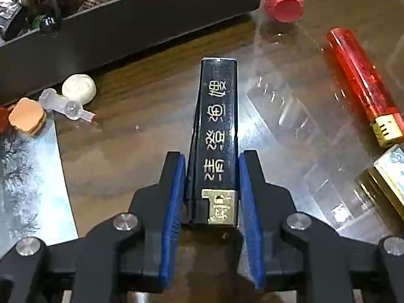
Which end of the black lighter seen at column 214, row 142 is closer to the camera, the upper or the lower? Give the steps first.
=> Ends: upper column 219, row 58; lower column 209, row 226
Axis, lower to upper (right, down, forward): x=0.08, y=-0.92, z=0.39
Result: the lower end
